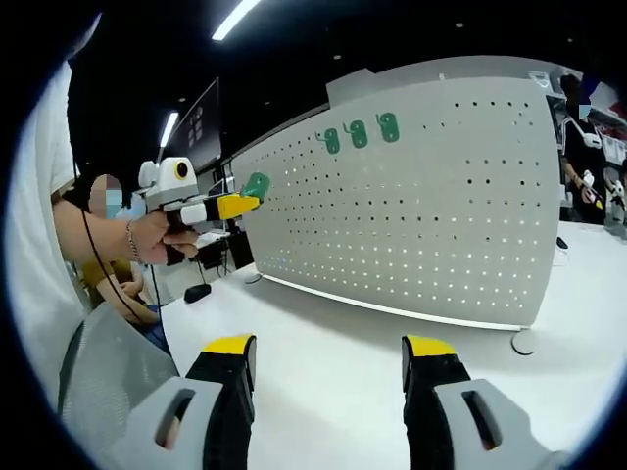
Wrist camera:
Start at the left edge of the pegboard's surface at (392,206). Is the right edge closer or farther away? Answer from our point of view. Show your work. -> Normal (right, down, forward): [-0.66, 0.31, -0.69]
Result: closer
